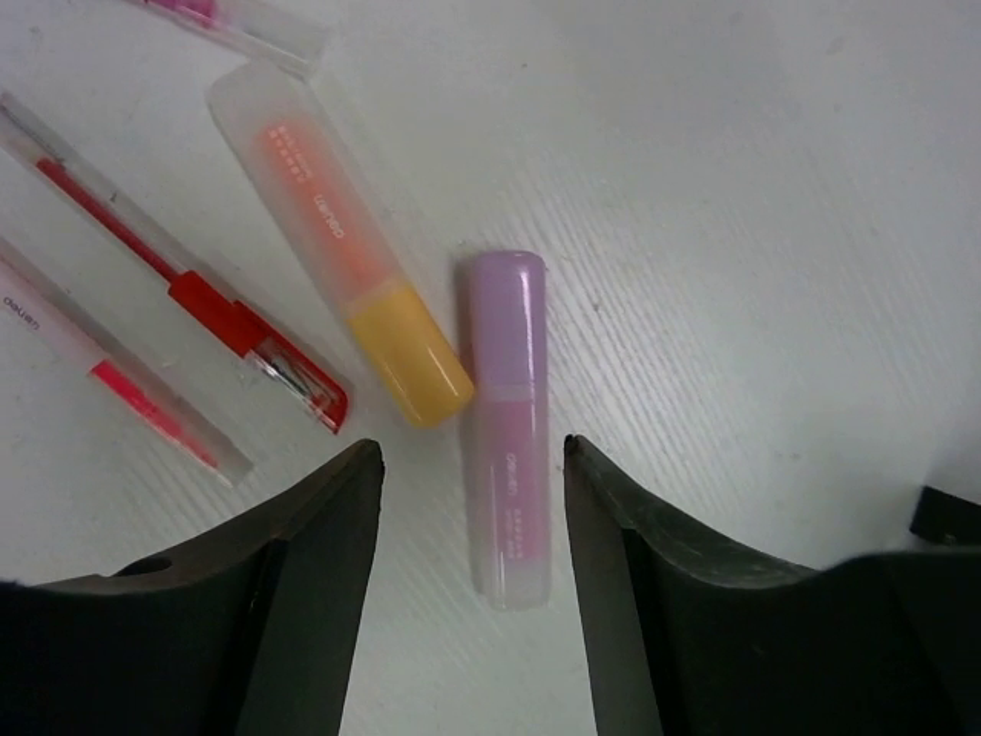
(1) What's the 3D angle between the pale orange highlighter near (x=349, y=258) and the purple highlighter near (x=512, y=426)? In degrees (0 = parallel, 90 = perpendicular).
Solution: 31°.
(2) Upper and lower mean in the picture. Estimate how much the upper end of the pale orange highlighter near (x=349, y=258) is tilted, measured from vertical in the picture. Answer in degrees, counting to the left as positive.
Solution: 32
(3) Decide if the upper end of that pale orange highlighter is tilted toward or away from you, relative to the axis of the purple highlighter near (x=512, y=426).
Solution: Away.
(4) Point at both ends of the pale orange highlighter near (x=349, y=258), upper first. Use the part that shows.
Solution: (x=234, y=72) and (x=448, y=417)
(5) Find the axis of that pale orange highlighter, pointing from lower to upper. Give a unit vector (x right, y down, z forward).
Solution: [-0.52, -0.85, -0.07]
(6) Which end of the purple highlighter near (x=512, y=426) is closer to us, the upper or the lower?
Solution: Upper.
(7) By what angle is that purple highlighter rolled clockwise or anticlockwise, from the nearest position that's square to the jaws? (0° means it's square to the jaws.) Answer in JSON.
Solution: {"direction": "anticlockwise", "degrees": 2}
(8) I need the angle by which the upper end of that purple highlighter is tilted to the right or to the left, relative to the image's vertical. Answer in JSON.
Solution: {"direction": "left", "degrees": 2}
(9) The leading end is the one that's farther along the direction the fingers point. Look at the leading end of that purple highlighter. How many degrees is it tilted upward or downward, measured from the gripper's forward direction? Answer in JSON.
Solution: {"direction": "up", "degrees": 57}
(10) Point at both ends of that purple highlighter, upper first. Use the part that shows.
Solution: (x=506, y=251) and (x=519, y=609)
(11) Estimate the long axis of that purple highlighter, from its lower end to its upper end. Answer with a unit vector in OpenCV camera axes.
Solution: [-0.04, -0.96, -0.29]
